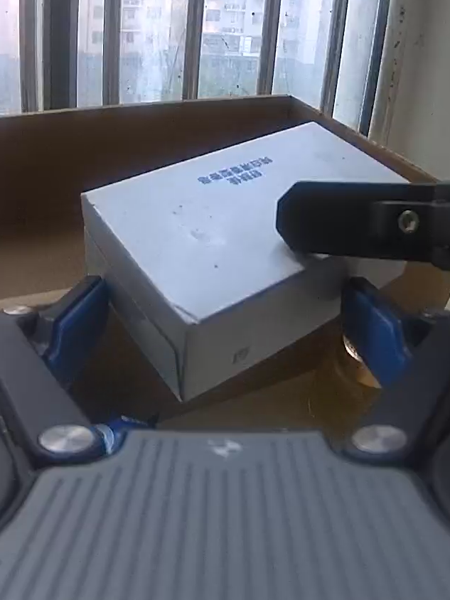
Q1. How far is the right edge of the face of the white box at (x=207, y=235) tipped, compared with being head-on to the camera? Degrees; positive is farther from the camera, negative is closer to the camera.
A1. 3

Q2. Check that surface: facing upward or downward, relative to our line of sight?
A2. upward

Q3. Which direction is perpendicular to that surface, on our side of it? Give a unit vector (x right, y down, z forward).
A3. [0.06, -0.59, -0.81]

